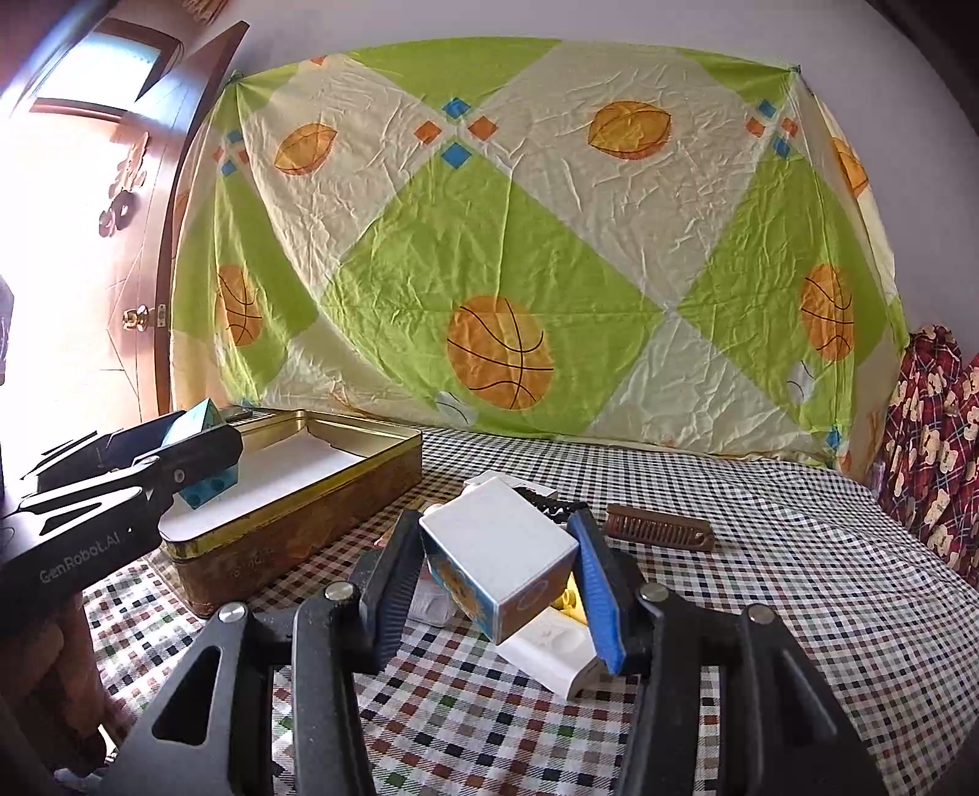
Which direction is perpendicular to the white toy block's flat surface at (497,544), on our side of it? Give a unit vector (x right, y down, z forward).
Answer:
x=0.01, y=-0.83, z=-0.56
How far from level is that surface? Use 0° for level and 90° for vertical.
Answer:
23°.
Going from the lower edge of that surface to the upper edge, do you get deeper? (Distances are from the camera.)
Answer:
Yep.
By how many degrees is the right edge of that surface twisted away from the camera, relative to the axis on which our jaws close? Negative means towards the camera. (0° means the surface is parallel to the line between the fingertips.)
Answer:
1
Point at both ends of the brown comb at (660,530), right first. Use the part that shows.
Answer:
(716,539) and (604,519)
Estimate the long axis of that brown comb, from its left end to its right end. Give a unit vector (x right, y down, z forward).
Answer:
x=0.91, y=0.14, z=-0.38
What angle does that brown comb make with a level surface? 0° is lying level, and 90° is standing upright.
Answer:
0°.
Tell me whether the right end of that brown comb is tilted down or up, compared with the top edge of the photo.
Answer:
Down.
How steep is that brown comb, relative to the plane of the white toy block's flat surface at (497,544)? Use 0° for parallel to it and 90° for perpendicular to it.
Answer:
6°.
